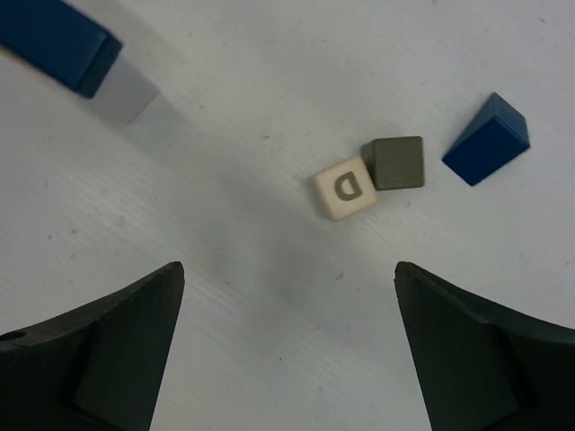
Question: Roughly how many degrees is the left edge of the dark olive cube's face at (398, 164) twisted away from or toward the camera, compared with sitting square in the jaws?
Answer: toward by 4°

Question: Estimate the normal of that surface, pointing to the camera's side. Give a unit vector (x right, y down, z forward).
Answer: [0.04, 0.05, -1.00]

